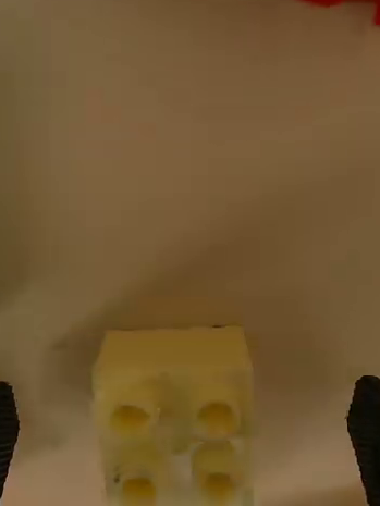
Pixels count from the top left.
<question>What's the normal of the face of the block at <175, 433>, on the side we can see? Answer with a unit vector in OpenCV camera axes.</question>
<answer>(-0.01, 0.17, -0.98)</answer>
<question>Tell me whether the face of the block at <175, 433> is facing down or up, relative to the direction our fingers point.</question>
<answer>up</answer>
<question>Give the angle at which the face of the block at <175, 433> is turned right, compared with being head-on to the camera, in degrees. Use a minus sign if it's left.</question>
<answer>-3</answer>
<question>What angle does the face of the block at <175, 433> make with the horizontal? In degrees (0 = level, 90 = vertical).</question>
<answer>5°</answer>
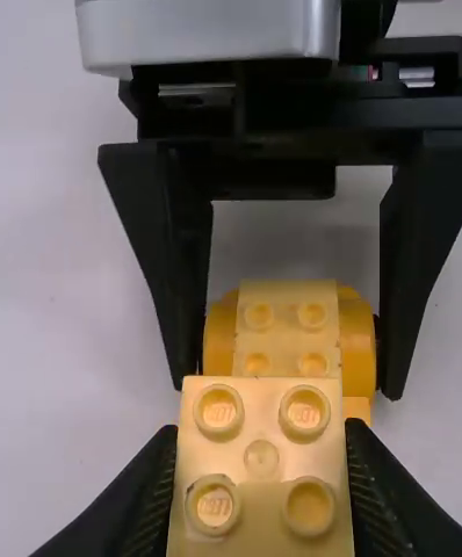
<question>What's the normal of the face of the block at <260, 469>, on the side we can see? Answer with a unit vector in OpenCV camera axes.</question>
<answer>(-0.12, -0.50, -0.86)</answer>
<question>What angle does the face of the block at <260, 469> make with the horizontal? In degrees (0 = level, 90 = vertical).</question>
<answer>3°</answer>
